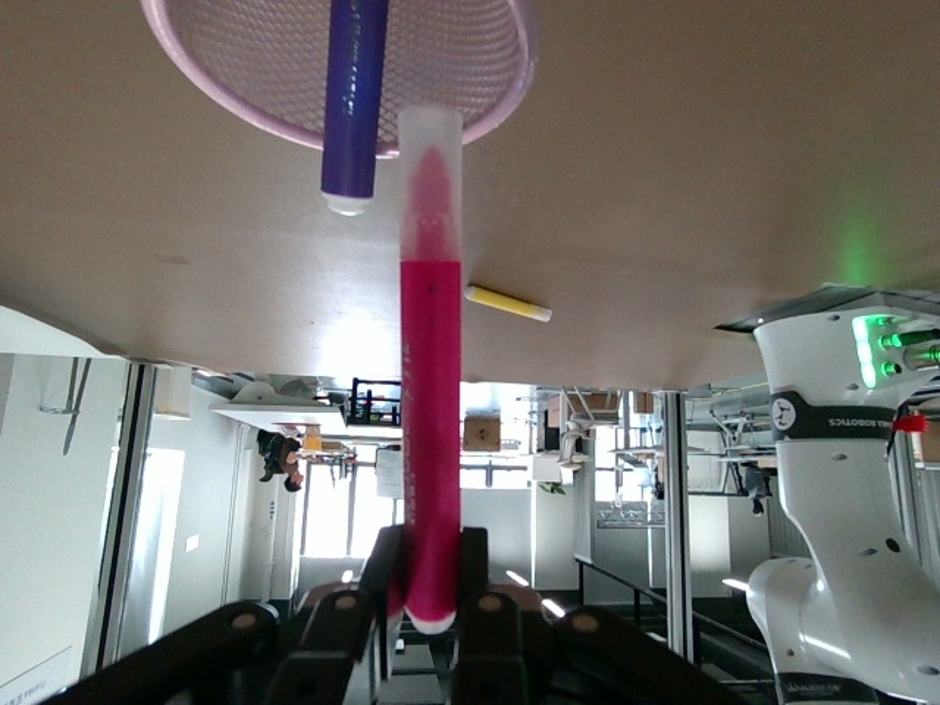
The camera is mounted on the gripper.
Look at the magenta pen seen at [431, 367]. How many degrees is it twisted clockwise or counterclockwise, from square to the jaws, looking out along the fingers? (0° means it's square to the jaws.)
1 degree clockwise
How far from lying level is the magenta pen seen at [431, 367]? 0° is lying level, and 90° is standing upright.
74 degrees
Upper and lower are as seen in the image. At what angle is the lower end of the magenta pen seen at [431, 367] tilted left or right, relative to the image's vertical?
0 degrees
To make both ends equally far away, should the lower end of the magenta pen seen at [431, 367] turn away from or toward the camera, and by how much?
Turn it 7 degrees toward the camera
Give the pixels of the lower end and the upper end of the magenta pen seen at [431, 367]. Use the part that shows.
[430, 632] and [432, 106]
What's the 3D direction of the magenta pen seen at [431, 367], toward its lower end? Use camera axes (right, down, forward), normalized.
(-0.01, 1.00, 0.07)
